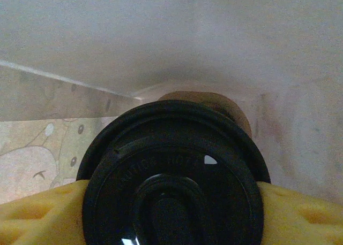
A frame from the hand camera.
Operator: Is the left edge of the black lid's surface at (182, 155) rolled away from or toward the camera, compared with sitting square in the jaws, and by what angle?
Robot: away from the camera by 1 degree
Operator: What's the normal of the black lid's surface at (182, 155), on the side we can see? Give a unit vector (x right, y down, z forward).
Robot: (-0.02, 0.05, -1.00)
